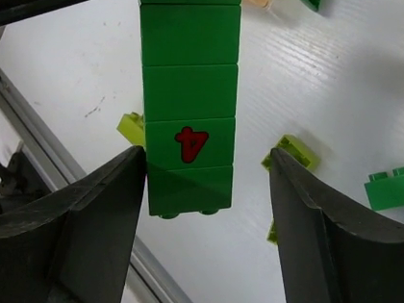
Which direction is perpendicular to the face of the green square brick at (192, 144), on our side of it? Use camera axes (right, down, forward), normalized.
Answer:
(0.17, 0.44, -0.88)
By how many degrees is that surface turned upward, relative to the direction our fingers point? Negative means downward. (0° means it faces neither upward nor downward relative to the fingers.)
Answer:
30
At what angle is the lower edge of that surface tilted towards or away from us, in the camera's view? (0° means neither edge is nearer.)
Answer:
25 degrees away.
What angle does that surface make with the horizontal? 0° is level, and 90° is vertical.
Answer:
52 degrees.
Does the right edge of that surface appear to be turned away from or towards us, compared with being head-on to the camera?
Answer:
Away.
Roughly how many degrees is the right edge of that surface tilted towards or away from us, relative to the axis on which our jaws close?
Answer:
13 degrees away.
